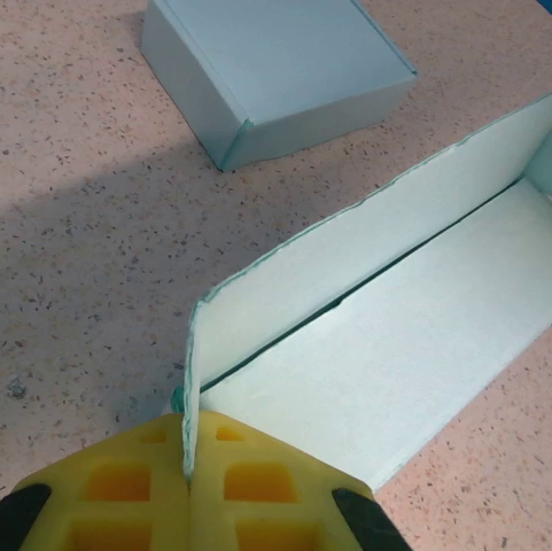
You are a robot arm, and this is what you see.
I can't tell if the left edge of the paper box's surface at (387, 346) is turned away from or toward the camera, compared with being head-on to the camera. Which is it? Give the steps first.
Normal (right, down, forward): x=0.43, y=-0.36, z=-0.83
Result: Toward
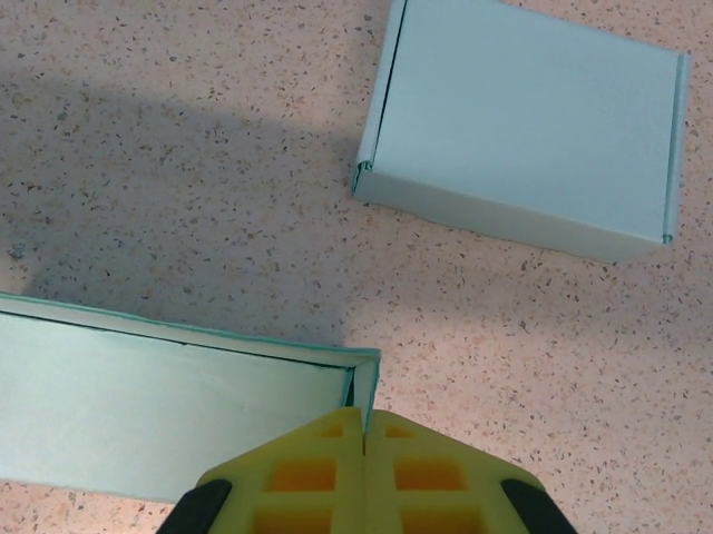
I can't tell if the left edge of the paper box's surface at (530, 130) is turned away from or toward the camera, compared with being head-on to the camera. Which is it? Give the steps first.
Normal (right, down, forward): x=0.10, y=-0.15, z=-0.98
Result: Toward
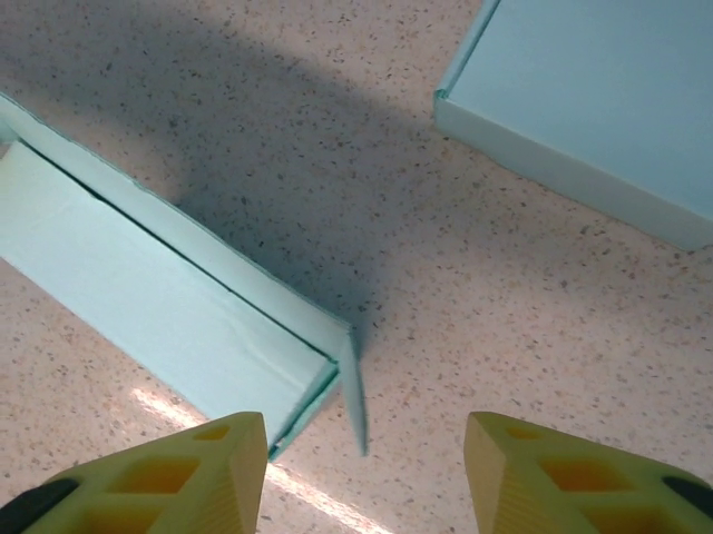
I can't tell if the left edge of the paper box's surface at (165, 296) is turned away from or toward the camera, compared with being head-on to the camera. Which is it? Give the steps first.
Normal (right, down, forward): x=-0.10, y=-0.10, z=-0.99
Result: Away
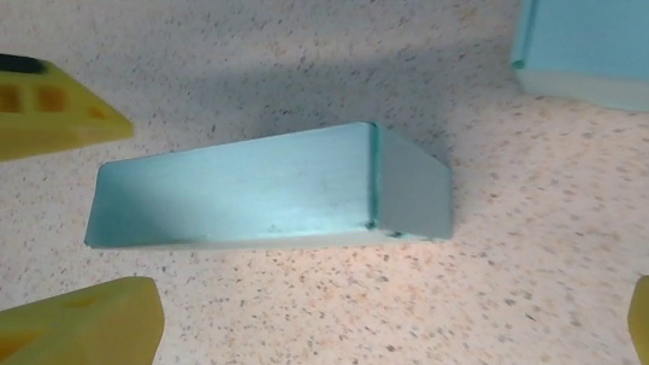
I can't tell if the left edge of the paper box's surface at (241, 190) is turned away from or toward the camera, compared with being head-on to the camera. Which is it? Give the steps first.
Normal (right, down, forward): x=-0.50, y=-0.16, z=-0.85
Result: Away
